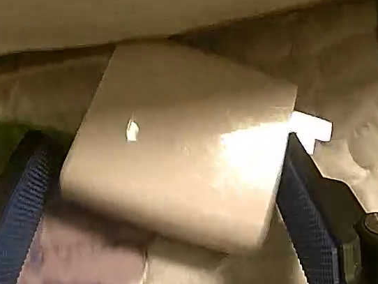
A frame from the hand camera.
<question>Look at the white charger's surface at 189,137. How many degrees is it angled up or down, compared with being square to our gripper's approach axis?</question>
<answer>44 degrees up</answer>
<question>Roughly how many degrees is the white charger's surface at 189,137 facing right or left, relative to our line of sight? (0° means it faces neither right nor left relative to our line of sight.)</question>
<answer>6 degrees right</answer>
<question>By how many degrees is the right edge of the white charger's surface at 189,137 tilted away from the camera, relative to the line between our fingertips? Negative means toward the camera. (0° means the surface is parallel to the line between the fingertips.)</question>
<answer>1</answer>
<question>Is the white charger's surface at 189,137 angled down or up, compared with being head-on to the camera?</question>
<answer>up</answer>
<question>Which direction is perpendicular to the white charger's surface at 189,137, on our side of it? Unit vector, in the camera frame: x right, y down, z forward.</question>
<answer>[0.09, -0.24, -0.97]</answer>
